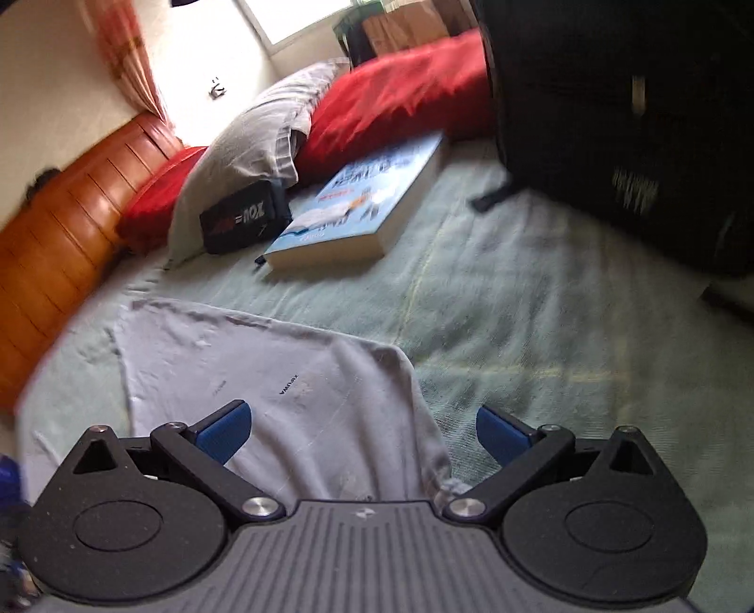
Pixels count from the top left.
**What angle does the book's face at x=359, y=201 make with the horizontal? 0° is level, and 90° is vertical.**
3°

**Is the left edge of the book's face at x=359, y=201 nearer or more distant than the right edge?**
more distant

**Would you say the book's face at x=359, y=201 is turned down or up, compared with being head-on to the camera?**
up

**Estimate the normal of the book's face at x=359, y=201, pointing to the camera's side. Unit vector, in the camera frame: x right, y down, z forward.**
(-0.46, -0.67, -0.58)

